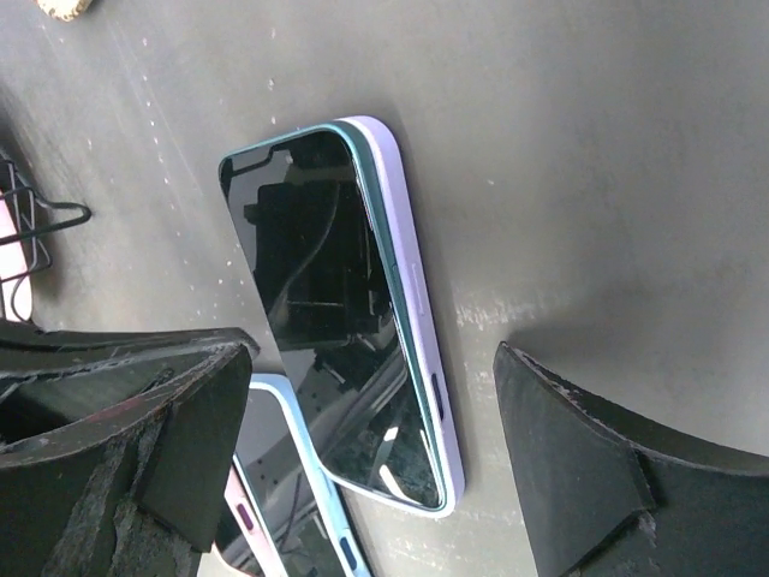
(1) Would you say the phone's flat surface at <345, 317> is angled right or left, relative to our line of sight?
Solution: Left
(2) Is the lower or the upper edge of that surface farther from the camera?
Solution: Lower
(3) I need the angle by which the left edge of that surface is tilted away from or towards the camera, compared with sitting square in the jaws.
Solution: 37 degrees away
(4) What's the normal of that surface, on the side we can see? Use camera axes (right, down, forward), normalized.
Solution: (-0.59, 0.39, -0.71)
